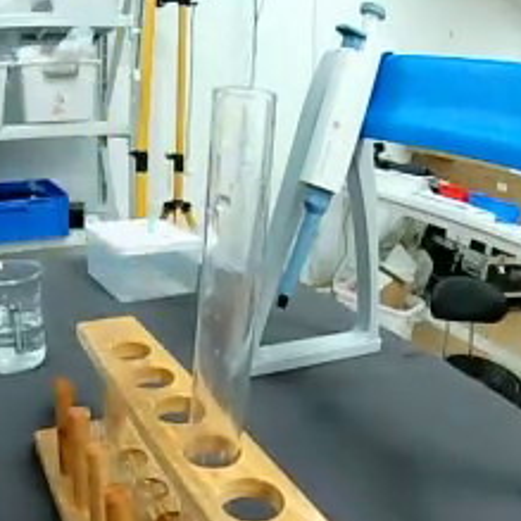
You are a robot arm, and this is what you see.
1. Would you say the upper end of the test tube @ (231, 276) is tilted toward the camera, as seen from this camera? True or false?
True
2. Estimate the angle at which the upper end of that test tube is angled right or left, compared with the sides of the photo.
Right by 5°
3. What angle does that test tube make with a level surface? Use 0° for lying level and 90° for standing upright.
88°
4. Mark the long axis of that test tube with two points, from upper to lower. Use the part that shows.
(245, 88) and (211, 466)
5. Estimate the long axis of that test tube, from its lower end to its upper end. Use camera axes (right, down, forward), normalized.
x=0.11, y=-0.95, z=-0.29
